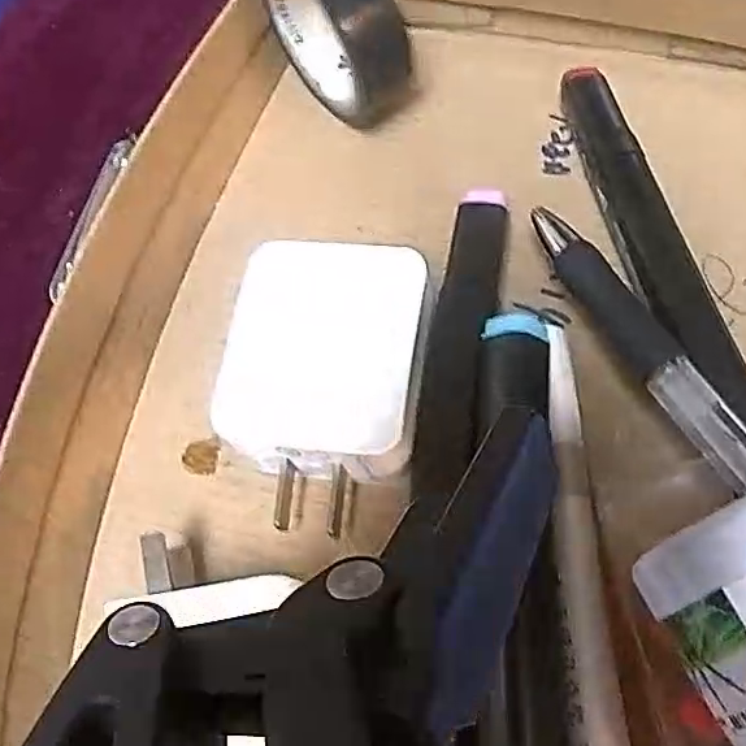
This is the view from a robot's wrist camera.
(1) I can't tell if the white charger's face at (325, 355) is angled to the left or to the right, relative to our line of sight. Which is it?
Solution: Left
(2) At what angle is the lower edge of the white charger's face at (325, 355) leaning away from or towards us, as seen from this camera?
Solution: 25° towards
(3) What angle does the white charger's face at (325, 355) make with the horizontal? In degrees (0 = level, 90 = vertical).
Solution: 0°
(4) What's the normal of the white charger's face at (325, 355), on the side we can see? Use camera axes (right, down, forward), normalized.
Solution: x=-0.24, y=-0.39, z=-0.89
